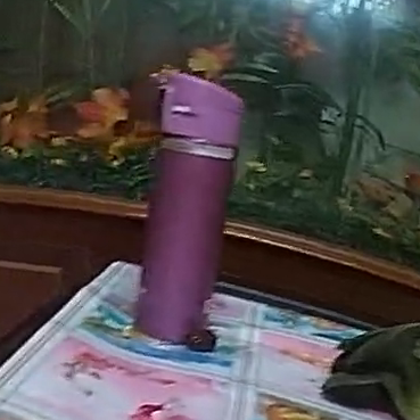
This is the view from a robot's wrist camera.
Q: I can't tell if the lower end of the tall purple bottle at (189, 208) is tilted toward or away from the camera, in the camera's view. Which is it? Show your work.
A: Ends: lower (165, 340); upper (210, 78)
Axis, upper to lower (right, down, forward): [-0.20, 0.97, 0.14]
Result: Away from the camera
